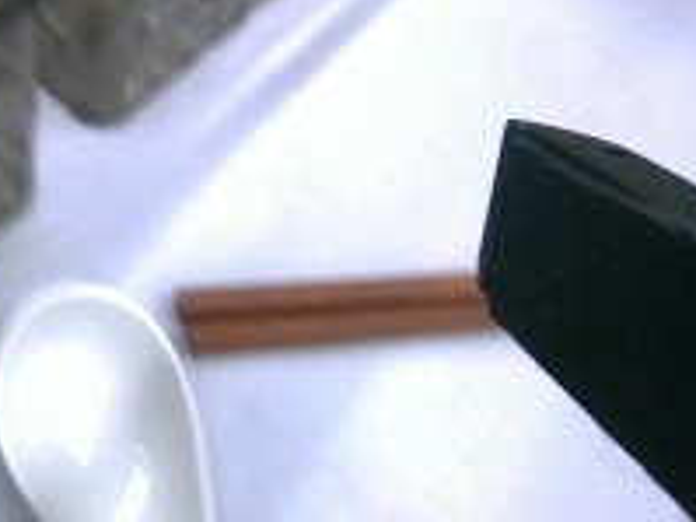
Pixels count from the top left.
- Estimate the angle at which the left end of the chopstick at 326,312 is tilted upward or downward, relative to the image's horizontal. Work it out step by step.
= Ends: left 180,323; right 486,301
Result: Down by 4 degrees.
